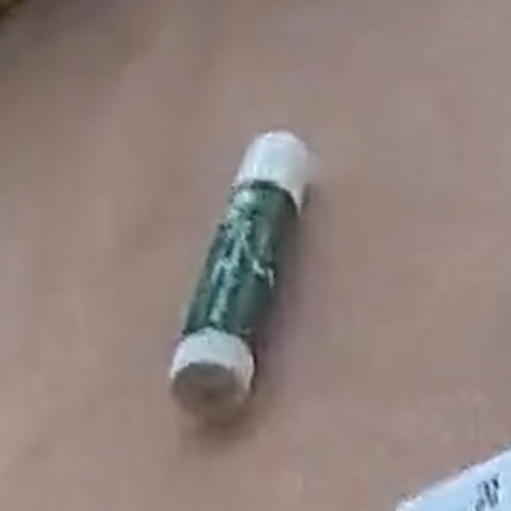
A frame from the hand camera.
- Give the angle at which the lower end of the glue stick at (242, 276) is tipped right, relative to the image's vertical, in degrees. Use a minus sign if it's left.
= -18
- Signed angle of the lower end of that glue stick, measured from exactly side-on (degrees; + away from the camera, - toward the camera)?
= -48
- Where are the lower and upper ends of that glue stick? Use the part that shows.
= (199, 421) and (292, 133)
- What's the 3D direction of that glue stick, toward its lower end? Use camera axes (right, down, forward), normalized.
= [-0.19, 0.64, -0.74]
